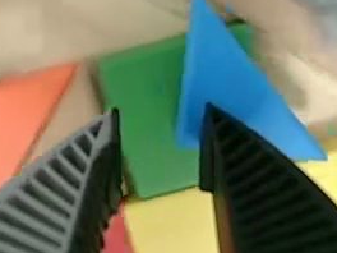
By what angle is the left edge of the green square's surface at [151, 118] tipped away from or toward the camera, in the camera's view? 2 deg away
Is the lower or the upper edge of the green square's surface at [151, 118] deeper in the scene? Lower
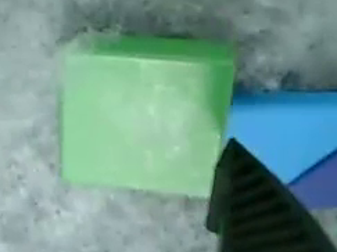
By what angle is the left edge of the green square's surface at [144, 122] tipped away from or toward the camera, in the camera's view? 7 deg toward
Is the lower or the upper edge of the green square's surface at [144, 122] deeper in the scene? Lower
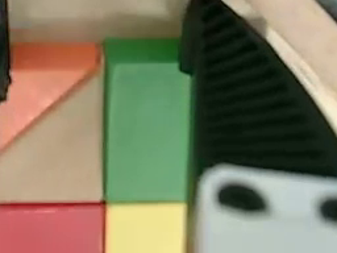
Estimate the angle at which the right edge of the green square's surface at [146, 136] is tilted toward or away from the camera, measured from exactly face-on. 4 deg away
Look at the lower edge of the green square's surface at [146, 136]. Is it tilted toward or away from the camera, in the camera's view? Away
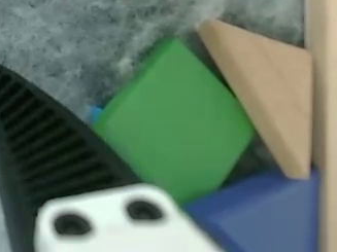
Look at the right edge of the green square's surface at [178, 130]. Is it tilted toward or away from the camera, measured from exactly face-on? Away
